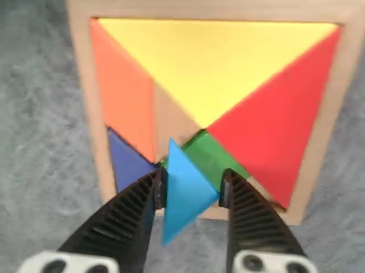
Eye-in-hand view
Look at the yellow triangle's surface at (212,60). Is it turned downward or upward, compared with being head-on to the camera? downward
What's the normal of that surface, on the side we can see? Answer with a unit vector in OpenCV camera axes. [-0.07, 0.47, -0.88]
